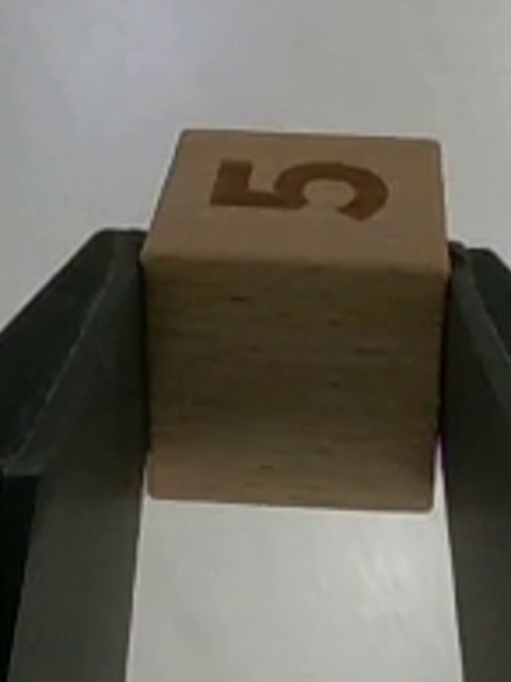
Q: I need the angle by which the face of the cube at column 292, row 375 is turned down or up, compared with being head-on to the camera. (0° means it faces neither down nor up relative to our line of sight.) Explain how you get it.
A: Normal (right, down, forward): (-0.14, 0.55, -0.83)
Result: 35° down.
